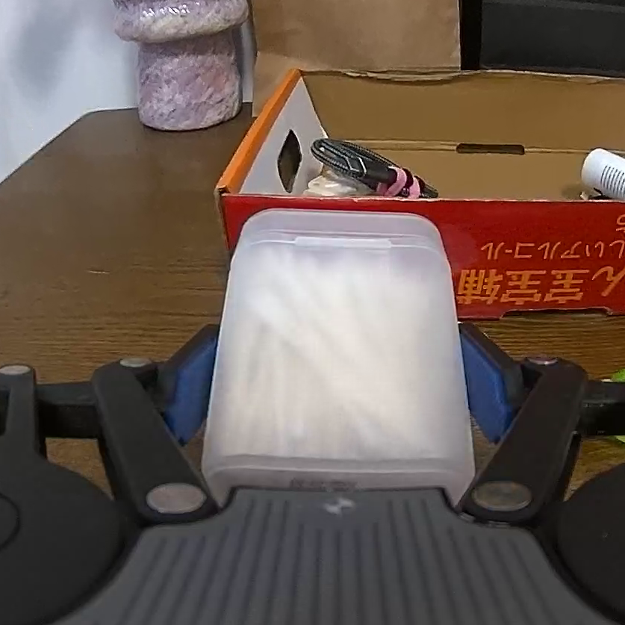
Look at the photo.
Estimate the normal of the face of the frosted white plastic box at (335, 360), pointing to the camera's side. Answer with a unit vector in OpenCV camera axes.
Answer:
(0.00, -0.70, -0.71)
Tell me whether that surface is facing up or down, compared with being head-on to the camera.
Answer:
up
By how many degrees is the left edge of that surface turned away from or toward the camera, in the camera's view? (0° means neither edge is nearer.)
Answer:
toward by 2°
